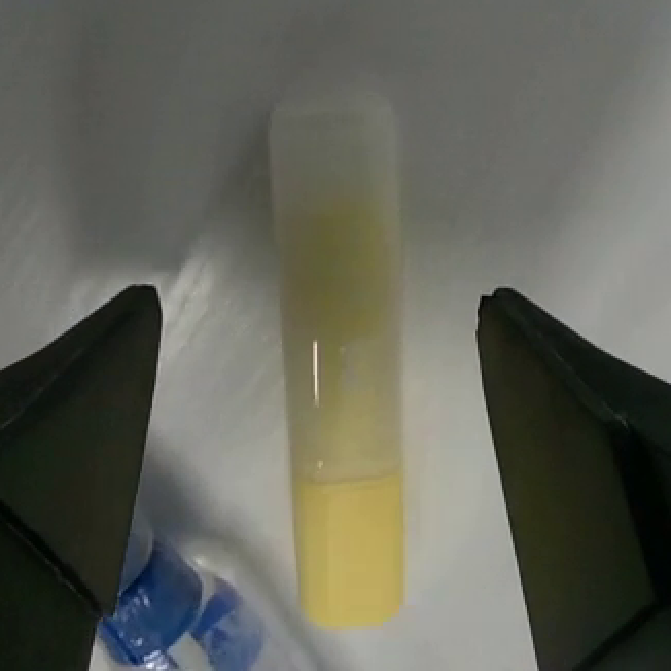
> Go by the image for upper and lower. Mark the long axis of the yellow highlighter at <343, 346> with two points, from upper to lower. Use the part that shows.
<330, 96> and <358, 625>
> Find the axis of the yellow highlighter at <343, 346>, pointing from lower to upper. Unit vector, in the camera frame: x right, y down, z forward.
[-0.05, -0.87, -0.48]
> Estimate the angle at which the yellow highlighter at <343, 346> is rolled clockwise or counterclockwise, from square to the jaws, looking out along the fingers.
3° counterclockwise
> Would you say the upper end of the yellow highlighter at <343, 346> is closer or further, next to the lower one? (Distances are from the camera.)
closer
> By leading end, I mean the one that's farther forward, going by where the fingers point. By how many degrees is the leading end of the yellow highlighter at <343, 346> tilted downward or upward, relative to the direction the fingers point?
59° upward
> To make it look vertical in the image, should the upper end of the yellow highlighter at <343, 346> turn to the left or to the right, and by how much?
turn it 3° to the right
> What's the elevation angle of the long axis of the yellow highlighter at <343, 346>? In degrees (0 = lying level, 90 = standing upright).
3°
